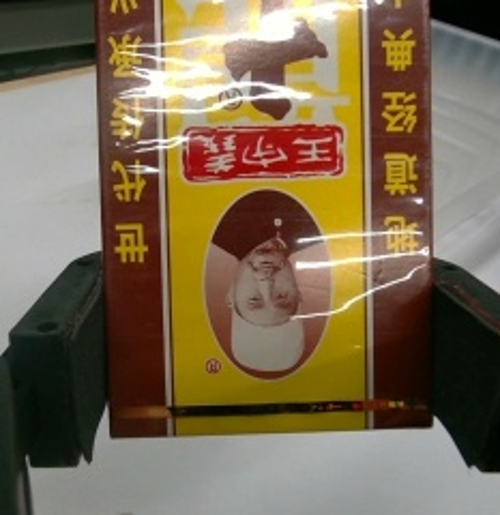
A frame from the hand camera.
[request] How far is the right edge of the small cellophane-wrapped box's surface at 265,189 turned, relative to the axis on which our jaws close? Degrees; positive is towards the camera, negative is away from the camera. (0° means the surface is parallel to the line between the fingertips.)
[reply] 0
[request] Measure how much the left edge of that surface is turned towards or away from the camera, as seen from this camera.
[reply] Towards by 7°
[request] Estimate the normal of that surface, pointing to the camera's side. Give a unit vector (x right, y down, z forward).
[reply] x=0.08, y=0.13, z=-0.99
